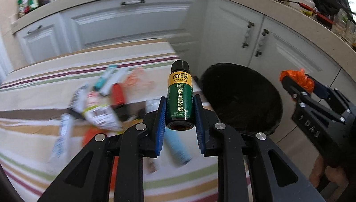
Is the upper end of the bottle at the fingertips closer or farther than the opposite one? Farther
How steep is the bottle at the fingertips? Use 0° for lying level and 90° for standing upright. 9°
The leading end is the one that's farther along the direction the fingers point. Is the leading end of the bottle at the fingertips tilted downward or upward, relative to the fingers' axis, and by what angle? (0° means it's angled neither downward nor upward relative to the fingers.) Upward by 30°
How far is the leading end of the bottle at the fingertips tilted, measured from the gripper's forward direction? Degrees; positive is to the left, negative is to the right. -1
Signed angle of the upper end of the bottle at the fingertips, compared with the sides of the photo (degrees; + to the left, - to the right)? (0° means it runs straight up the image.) -1
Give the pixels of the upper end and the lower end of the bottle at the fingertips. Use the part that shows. (180,60) and (180,130)
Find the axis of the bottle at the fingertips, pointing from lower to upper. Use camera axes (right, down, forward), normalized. [0.02, -0.86, 0.50]
